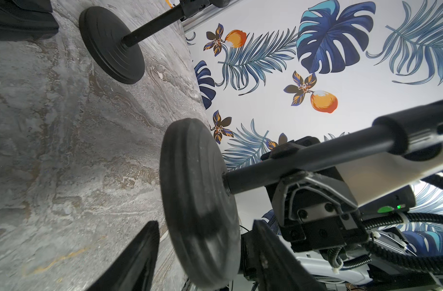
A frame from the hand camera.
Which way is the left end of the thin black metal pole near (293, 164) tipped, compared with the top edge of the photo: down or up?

Down.

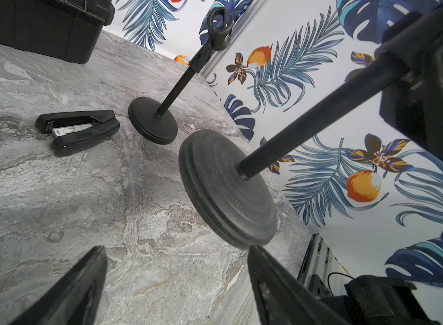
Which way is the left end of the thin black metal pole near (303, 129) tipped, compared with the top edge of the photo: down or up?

Down.

